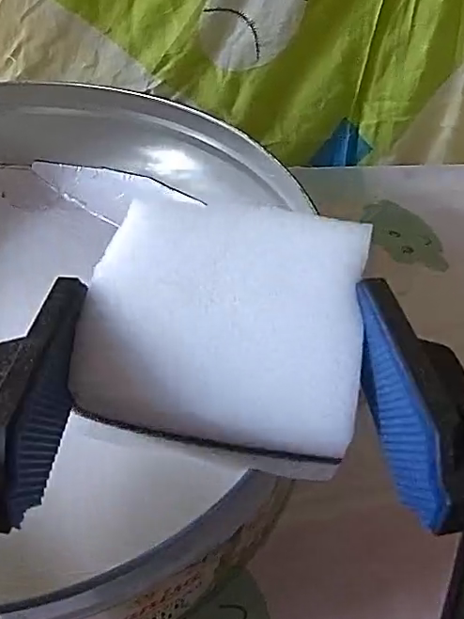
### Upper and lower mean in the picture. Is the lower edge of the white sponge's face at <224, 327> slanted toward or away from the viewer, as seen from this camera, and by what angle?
Toward by 25°

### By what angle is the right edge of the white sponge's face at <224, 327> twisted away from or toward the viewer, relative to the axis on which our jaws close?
Toward by 1°

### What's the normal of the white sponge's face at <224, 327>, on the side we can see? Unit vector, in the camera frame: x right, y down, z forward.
(0.00, -0.45, -0.89)

